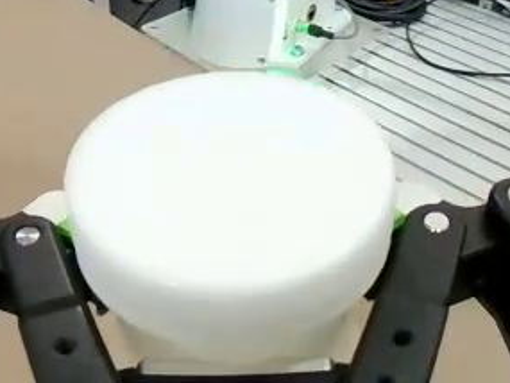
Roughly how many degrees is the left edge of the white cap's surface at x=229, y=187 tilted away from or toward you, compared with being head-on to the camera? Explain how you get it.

Normal (right, down, forward): x=-0.07, y=-0.68, z=-0.73
Result: Away from me by 8°.

